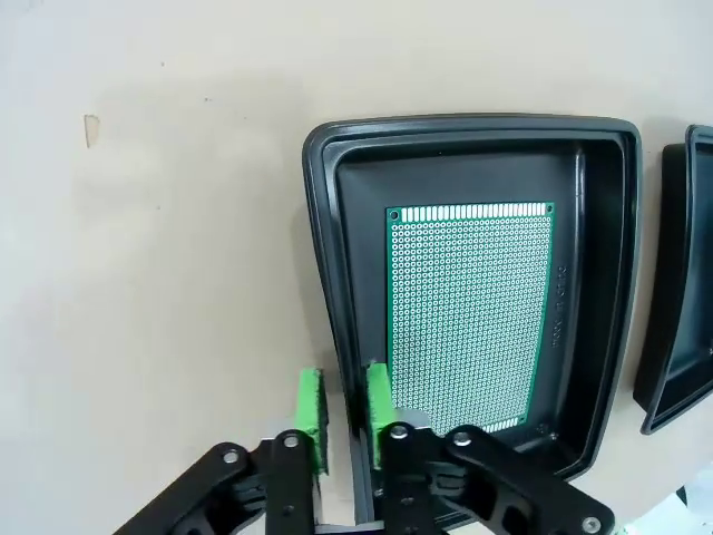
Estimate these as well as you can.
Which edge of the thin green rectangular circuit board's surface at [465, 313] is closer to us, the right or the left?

left

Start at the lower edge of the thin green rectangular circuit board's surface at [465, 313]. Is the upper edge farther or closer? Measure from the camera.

closer

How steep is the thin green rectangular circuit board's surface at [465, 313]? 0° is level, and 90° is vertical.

1 degree

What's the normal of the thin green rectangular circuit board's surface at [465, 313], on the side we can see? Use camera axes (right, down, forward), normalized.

x=0.21, y=0.27, z=-0.94

